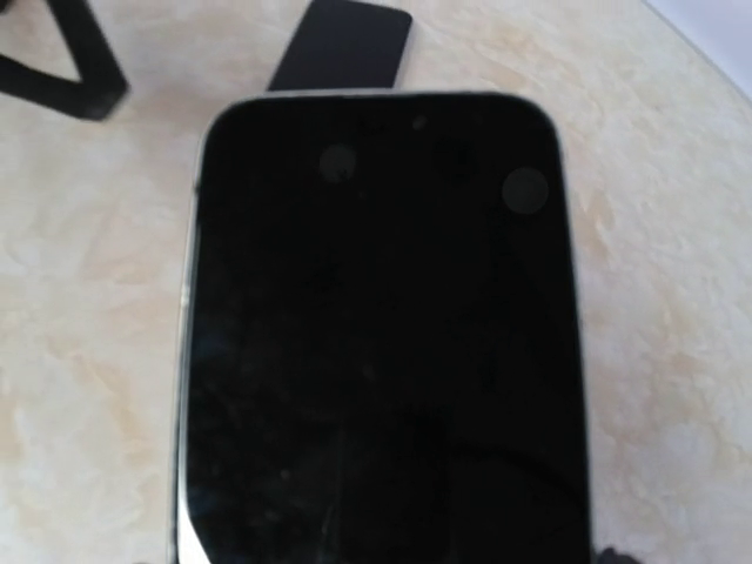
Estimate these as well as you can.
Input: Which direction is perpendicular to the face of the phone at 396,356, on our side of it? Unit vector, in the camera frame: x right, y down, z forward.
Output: (-0.02, -0.27, -0.96)
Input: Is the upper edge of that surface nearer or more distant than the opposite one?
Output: More distant
